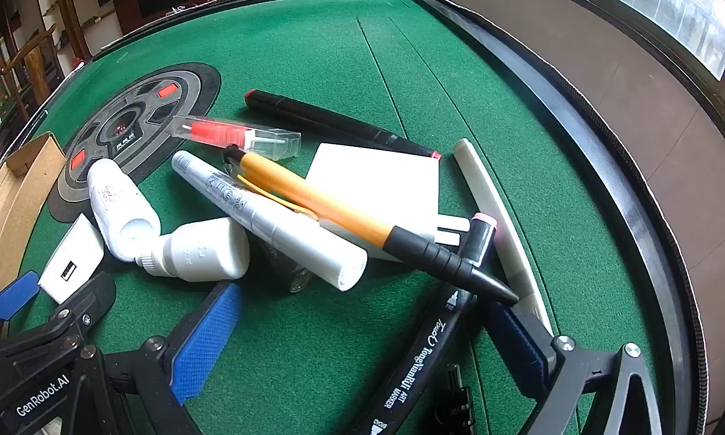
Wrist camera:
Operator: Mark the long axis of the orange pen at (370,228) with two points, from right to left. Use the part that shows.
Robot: (517,301) and (224,150)
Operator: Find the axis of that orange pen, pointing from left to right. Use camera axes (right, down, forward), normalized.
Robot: x=0.88, y=0.45, z=-0.17
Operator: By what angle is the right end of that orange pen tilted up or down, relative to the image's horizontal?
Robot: 27 degrees down
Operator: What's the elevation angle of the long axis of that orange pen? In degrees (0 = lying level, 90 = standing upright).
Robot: 4 degrees
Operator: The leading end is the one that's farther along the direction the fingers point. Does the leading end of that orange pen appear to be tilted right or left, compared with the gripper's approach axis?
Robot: left
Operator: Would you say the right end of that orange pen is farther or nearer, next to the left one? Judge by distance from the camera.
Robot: nearer
